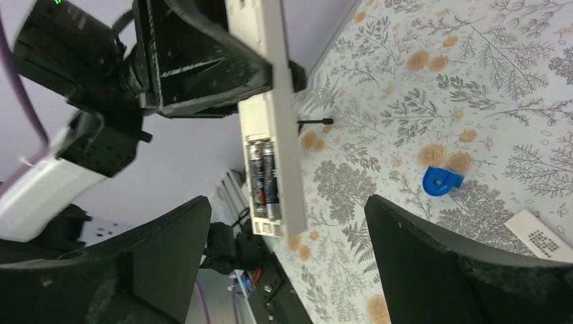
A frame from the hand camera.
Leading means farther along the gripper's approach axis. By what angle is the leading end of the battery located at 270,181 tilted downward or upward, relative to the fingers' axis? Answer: 44 degrees up
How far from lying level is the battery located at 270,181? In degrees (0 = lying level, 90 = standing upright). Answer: 24 degrees
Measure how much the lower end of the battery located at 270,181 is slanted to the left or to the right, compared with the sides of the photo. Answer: 6 degrees right
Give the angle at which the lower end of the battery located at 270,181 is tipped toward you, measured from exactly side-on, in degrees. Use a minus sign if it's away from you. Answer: -6
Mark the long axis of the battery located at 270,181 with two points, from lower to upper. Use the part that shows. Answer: 274,219 and 267,142
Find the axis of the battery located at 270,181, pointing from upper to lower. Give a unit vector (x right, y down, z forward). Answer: x=0.09, y=0.99, z=0.05
